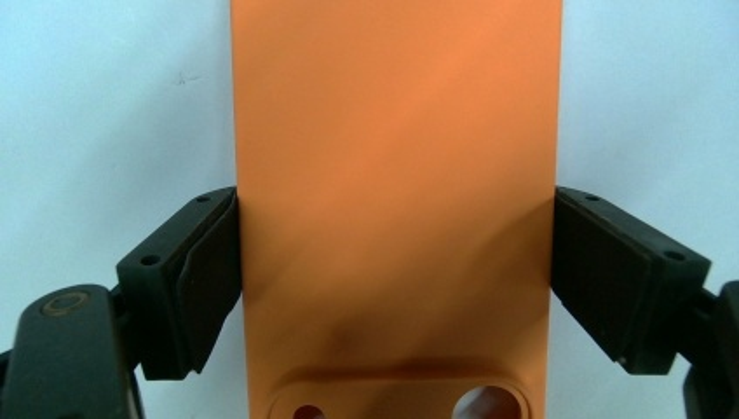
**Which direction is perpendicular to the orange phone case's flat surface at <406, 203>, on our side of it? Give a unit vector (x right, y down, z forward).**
(0.02, 0.11, -0.99)

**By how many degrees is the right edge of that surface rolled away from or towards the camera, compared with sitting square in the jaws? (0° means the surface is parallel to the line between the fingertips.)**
Away by 1 deg.

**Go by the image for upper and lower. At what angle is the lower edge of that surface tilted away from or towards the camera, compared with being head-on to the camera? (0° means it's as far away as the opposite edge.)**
Away by 6 deg.

